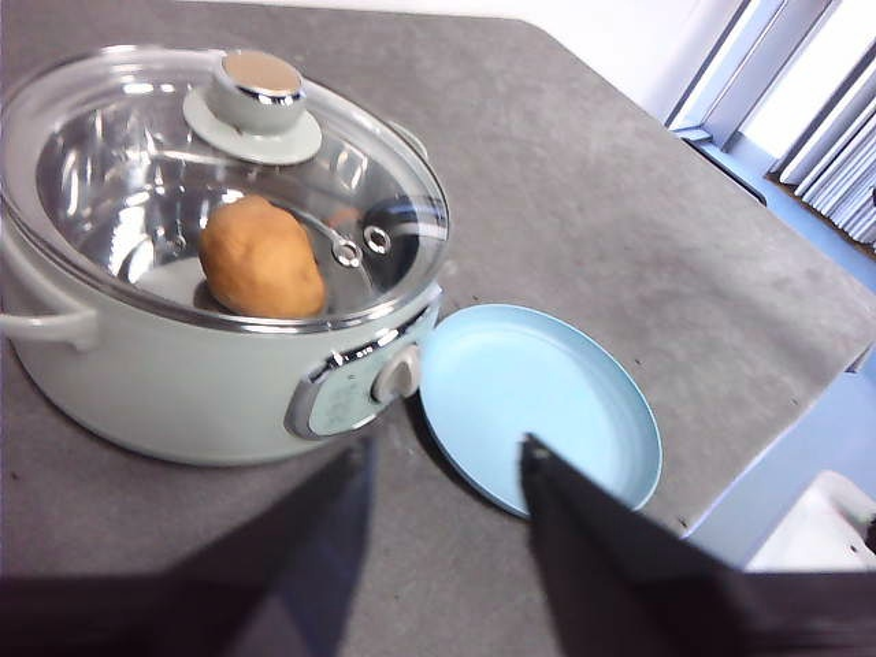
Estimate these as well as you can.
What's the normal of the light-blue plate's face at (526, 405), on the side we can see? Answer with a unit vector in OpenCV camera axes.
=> [0.33, -0.65, -0.69]
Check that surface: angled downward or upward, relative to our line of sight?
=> Up.
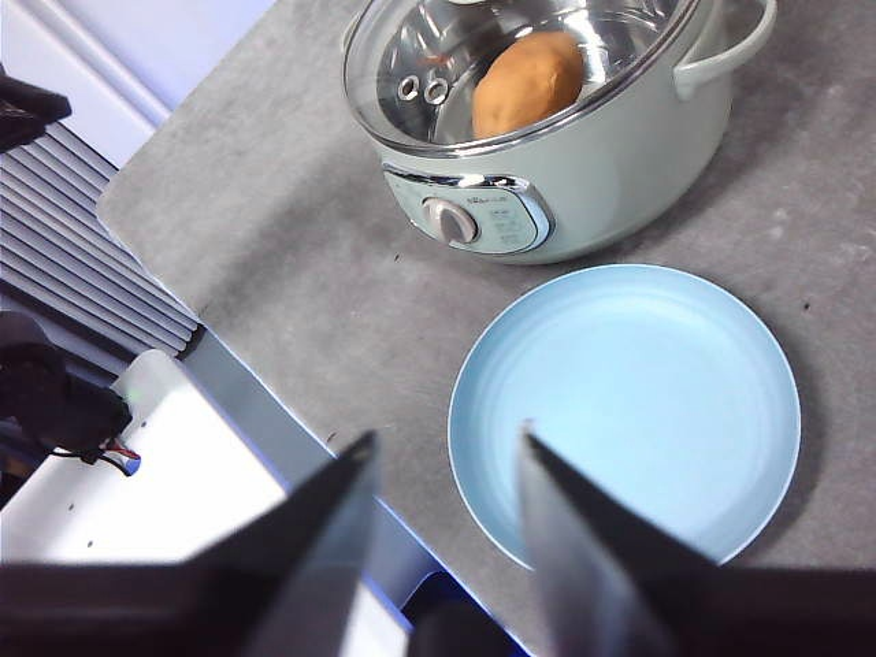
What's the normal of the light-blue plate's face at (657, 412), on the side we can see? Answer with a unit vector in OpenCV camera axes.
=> [-0.42, -0.44, -0.79]
